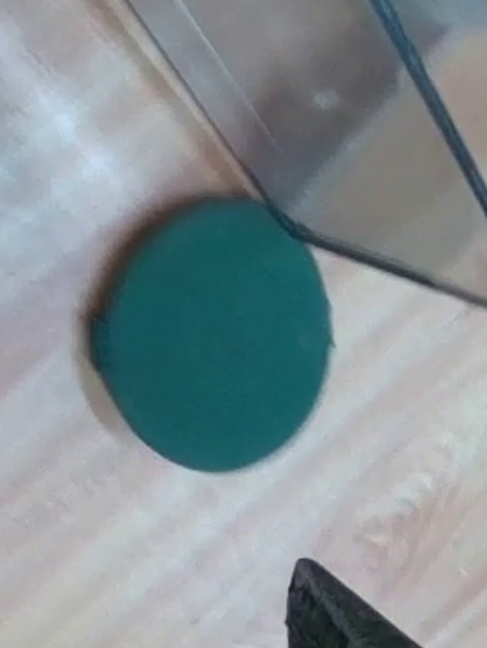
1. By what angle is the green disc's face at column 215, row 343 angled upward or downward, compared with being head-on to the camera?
13° downward
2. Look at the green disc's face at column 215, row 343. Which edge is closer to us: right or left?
The left edge
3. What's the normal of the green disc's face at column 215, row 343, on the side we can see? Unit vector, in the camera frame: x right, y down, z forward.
(0.55, 0.18, -0.82)
